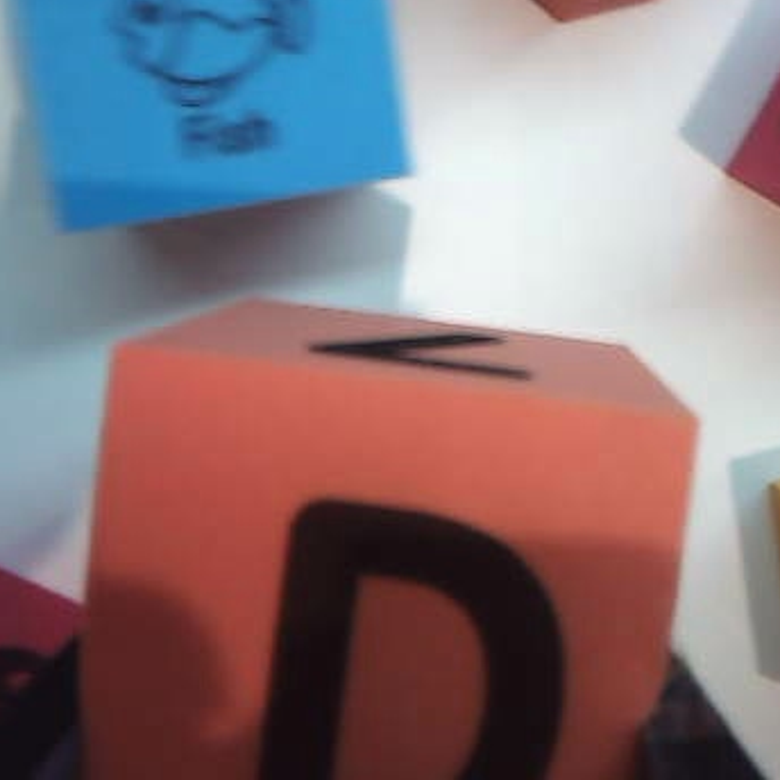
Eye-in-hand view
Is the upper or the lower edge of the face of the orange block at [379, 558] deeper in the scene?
lower
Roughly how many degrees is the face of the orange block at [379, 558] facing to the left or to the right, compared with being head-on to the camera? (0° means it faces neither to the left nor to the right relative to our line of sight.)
left by 3°
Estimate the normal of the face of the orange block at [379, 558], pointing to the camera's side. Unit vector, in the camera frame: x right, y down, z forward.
[-0.05, 0.19, -0.98]
